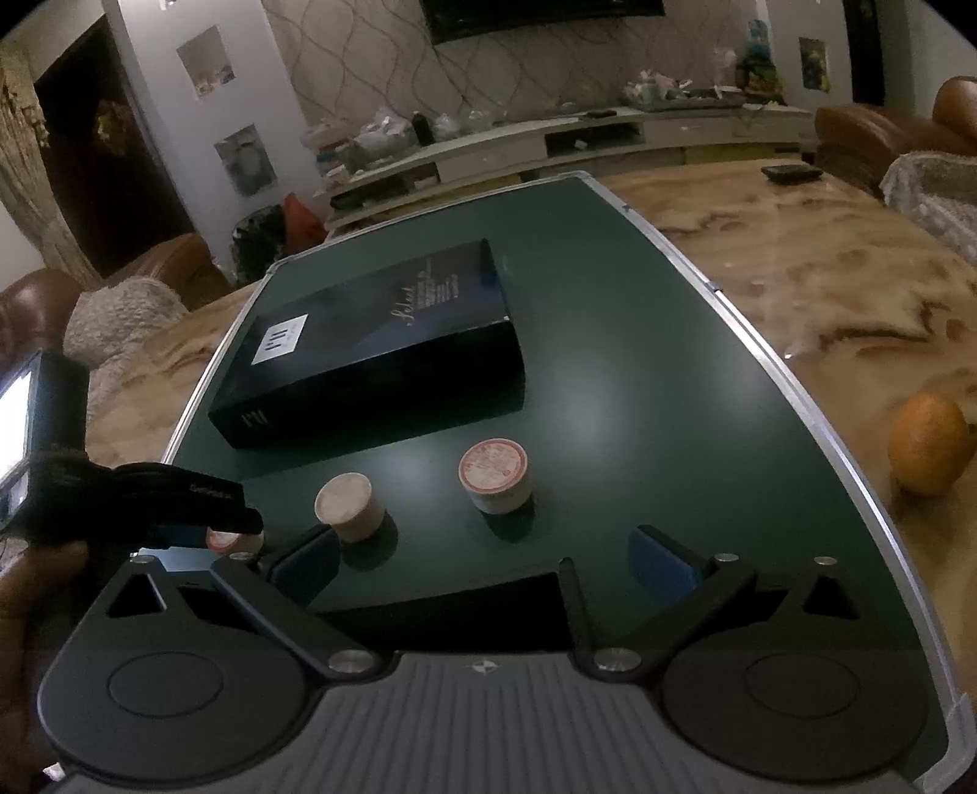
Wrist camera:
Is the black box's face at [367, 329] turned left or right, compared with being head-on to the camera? Left
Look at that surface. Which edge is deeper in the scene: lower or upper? The upper edge
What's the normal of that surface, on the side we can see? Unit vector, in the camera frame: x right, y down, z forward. [-0.24, -0.71, -0.67]
